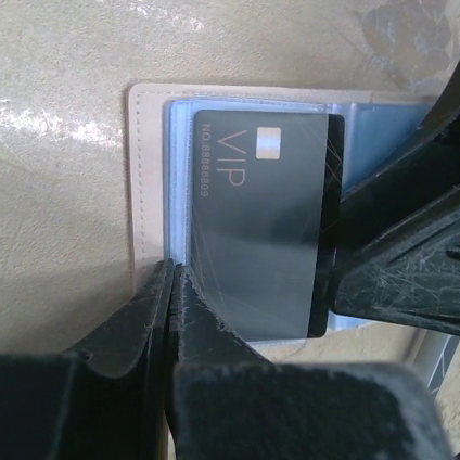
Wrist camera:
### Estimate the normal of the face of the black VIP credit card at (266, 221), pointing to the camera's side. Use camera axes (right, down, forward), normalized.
(0.24, 0.26, -0.94)

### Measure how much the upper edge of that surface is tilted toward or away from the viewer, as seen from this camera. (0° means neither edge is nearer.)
Toward by 15 degrees

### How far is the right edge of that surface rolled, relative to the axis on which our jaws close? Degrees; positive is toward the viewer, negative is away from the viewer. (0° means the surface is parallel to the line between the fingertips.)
-8

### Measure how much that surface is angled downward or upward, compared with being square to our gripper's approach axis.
Up by 37 degrees

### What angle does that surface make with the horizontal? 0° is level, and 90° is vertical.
24 degrees

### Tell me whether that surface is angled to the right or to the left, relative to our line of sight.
Right

